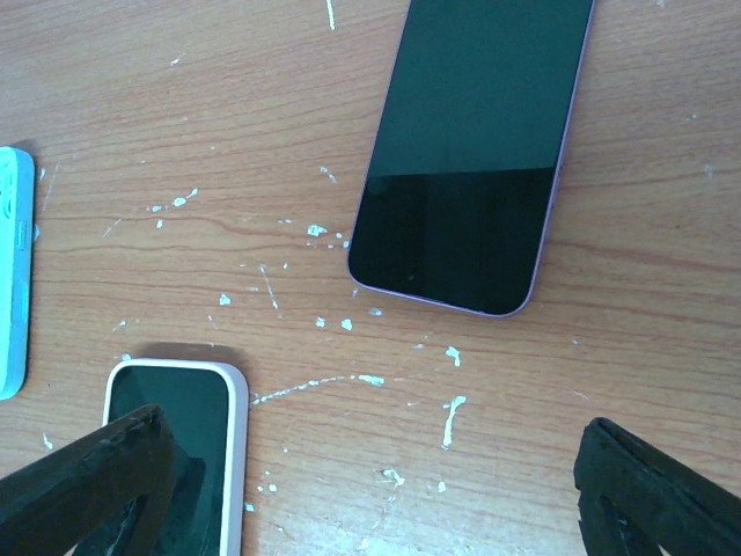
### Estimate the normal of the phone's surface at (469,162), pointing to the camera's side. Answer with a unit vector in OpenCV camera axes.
x=-0.36, y=-0.14, z=-0.92

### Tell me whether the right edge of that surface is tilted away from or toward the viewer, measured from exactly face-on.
toward the viewer

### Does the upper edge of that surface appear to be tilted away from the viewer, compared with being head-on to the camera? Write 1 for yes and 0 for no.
1

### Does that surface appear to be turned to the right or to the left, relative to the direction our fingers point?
to the left

